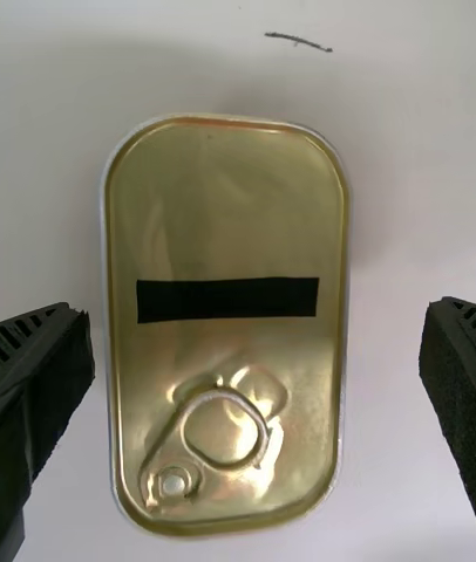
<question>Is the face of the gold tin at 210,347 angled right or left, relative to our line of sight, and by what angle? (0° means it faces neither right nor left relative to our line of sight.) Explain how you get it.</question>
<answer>Normal (right, down, forward): x=0.11, y=0.04, z=-0.99
Result: Right by 3 degrees</answer>
